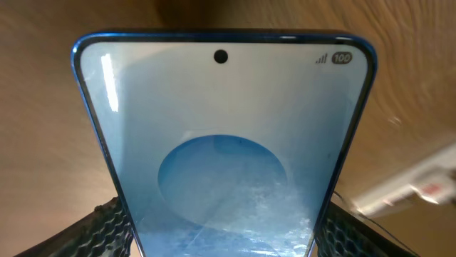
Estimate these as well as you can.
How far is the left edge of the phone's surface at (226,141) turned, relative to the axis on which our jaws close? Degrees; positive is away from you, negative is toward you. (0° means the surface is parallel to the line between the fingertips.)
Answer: 1
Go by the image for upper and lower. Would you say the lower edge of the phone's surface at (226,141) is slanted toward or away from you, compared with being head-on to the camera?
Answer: away
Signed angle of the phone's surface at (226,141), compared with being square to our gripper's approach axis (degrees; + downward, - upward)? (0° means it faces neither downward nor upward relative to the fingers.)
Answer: 6
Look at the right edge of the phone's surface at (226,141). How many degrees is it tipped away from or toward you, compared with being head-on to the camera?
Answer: toward by 2°
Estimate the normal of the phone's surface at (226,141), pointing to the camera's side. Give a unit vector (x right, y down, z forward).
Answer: [-0.02, 0.52, -0.85]
